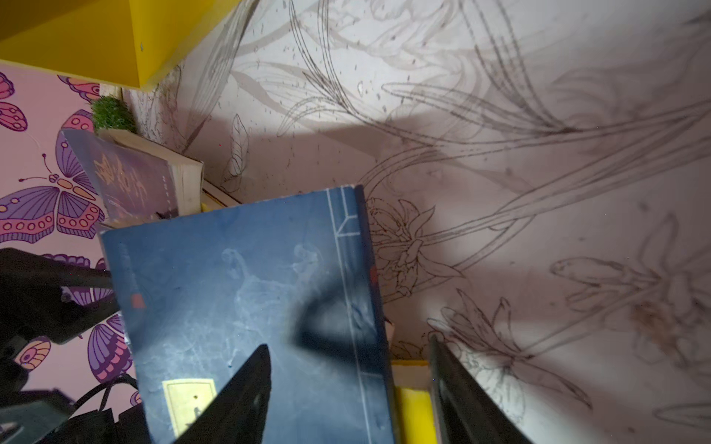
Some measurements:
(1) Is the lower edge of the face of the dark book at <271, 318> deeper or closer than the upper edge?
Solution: deeper
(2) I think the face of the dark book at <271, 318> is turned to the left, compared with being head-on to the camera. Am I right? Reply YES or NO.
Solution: YES
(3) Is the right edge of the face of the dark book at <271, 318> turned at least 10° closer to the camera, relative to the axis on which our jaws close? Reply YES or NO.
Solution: YES
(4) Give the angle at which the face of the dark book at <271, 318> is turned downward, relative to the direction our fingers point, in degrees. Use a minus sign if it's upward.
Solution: -19
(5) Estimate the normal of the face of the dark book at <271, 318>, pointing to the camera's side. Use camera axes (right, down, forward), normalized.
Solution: x=-0.29, y=0.14, z=-0.95
